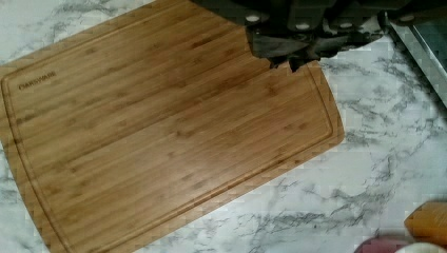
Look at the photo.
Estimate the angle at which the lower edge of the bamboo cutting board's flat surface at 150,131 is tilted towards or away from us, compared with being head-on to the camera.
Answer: towards by 8 degrees
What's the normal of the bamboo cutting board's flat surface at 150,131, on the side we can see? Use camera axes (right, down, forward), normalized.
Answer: x=0.06, y=-0.15, z=-0.99
